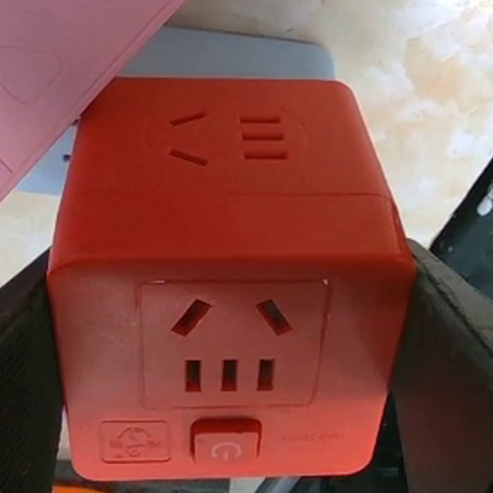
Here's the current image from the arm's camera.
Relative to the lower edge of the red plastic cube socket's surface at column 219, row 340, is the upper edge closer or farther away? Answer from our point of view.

Closer.

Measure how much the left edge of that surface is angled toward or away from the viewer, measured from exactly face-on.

4° toward the viewer.

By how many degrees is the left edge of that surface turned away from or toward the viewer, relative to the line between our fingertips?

4° toward the viewer.

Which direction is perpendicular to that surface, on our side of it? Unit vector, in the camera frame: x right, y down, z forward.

x=0.08, y=0.56, z=-0.82

